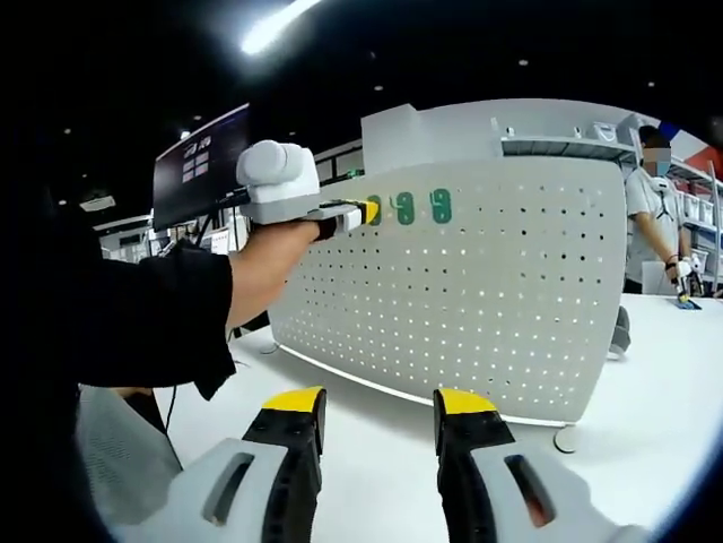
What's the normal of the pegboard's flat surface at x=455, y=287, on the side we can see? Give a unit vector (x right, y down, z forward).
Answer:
x=-0.60, y=0.20, z=-0.77
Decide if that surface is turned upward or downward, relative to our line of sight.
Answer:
Downward
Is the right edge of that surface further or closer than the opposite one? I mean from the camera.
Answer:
Closer
